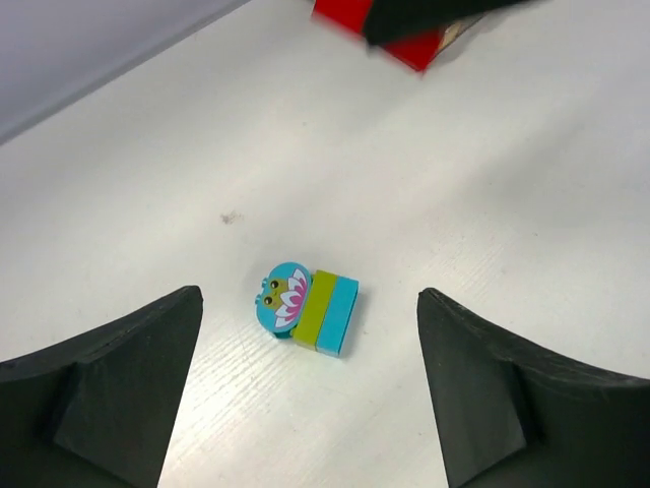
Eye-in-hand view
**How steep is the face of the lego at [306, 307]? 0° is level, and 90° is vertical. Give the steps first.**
Normal (right, down, forward): x=-0.03, y=-0.41, z=-0.91
Up: x=-0.03, y=-0.41, z=-0.91
Result: 0°

